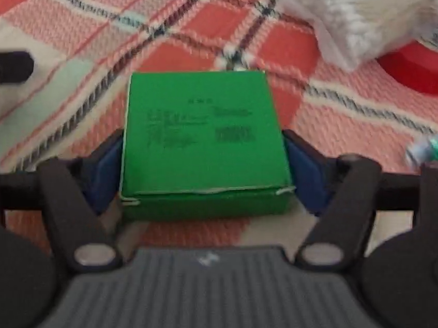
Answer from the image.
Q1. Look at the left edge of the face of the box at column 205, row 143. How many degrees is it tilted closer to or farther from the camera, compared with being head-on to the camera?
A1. 0 degrees

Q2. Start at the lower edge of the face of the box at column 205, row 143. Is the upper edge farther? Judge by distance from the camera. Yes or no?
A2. yes

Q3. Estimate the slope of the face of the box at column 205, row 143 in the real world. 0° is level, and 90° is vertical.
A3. 3 degrees

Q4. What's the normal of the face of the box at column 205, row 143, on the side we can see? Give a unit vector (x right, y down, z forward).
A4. x=0.02, y=-0.51, z=-0.86

